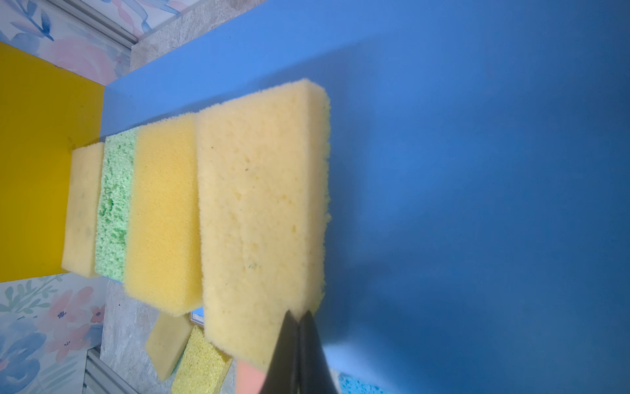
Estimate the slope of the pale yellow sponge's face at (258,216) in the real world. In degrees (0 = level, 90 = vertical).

4°

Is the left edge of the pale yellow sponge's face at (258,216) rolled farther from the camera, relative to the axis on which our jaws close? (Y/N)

Y

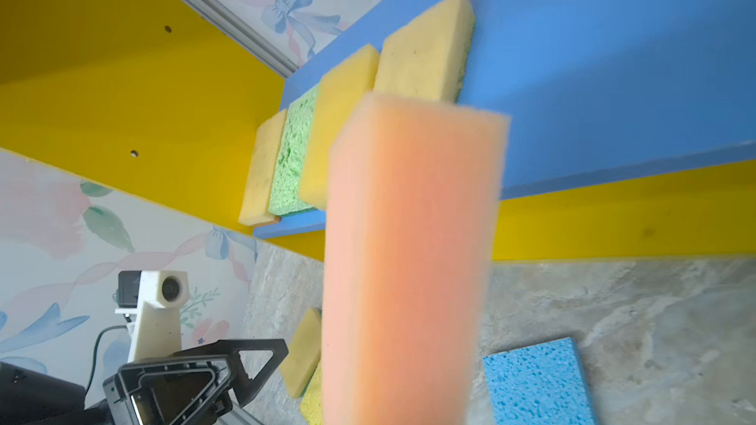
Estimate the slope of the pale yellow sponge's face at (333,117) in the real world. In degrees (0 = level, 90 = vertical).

0°

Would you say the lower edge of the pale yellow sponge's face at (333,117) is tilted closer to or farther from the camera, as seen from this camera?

closer to the camera

